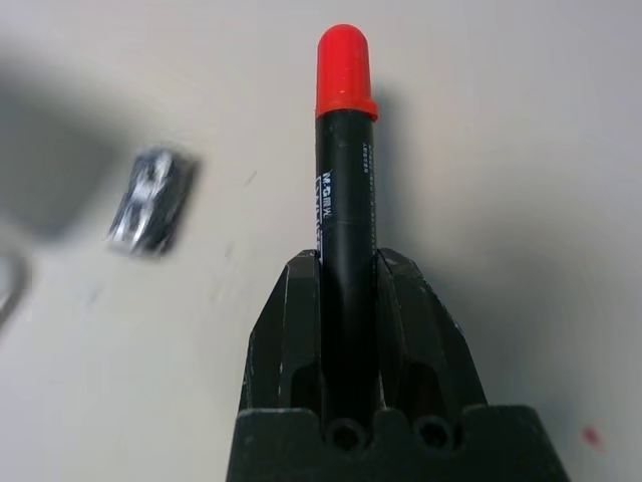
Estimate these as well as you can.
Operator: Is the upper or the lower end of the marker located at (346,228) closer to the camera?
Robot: lower
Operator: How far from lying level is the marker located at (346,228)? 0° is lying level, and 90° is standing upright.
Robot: 1°
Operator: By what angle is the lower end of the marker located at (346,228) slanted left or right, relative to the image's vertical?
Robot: right by 1°
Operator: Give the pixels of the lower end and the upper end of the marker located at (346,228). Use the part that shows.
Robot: (349,426) and (342,25)
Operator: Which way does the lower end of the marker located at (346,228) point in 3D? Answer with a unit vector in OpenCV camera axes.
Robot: [0.00, 0.97, -0.22]
